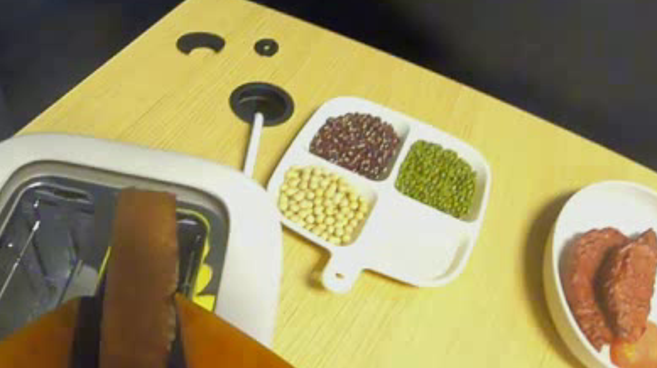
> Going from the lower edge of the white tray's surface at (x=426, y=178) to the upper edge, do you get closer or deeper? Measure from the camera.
Deeper.
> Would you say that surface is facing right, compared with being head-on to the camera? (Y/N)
Y
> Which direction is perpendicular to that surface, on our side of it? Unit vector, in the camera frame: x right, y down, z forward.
x=0.26, y=-0.60, z=-0.76
